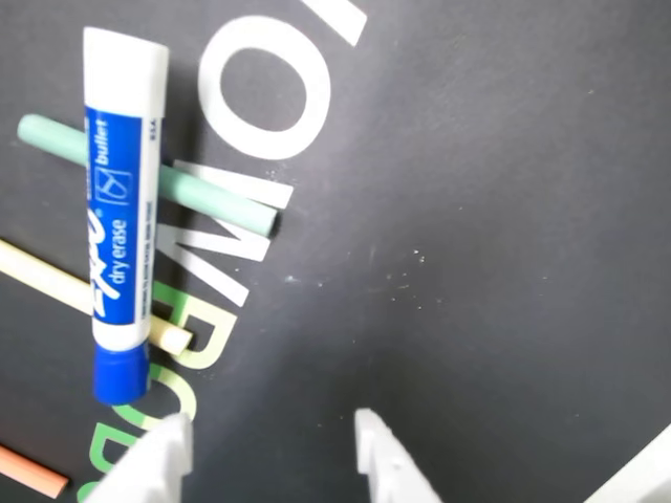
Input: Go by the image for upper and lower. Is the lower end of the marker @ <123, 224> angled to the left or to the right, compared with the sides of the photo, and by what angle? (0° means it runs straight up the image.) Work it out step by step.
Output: Ends: lower <119, 404>; upper <129, 36>
Result: left by 2 degrees
